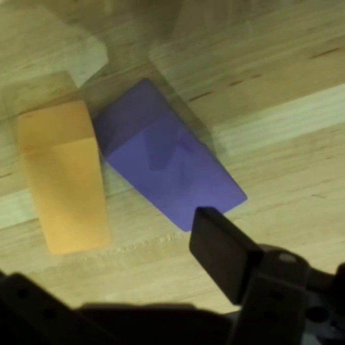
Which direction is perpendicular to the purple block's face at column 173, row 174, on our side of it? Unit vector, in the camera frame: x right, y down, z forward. x=0.34, y=0.51, z=-0.79
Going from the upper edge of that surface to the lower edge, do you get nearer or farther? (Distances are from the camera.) farther
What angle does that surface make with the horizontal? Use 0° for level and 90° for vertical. 2°
